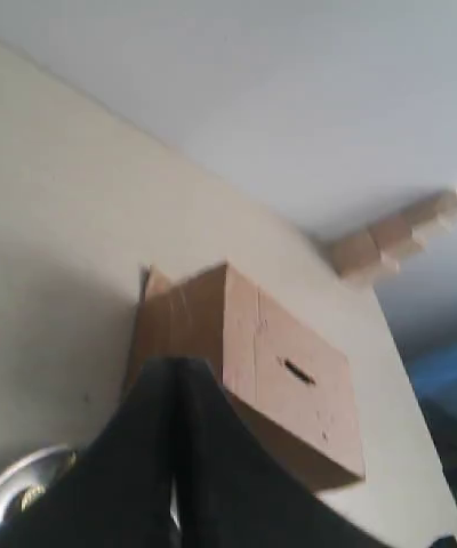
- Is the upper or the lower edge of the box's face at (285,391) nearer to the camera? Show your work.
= Normal (right, down, forward): x=0.76, y=-0.45, z=-0.47
Result: lower
